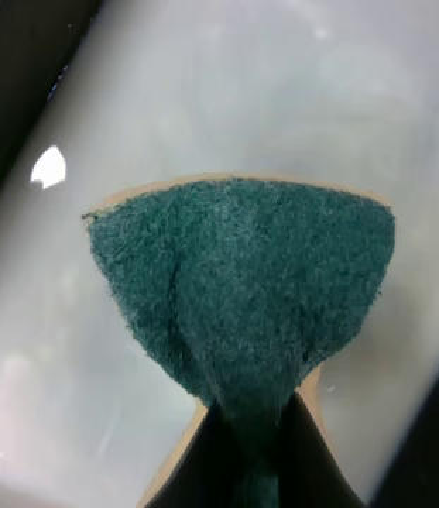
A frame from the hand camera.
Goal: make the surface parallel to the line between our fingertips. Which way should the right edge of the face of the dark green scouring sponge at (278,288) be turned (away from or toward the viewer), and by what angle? turn it toward the viewer by 8 deg
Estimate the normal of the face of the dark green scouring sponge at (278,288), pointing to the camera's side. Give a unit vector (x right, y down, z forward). (0.05, 0.03, -1.00)
